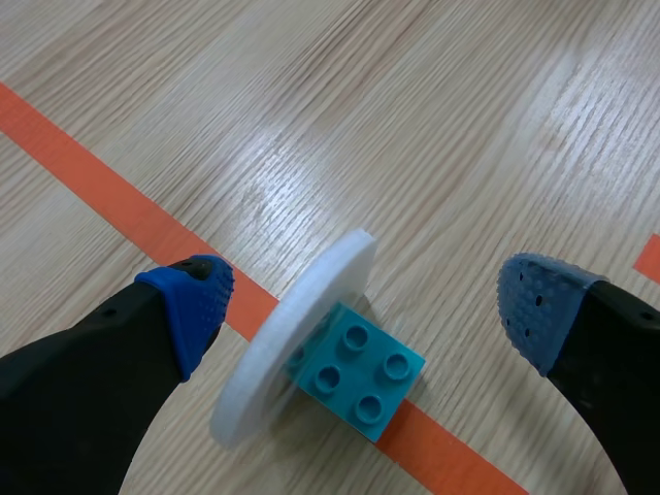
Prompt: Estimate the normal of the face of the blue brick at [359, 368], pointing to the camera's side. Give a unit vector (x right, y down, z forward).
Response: (0.02, -0.23, -0.97)

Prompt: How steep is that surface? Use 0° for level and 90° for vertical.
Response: 9 degrees.

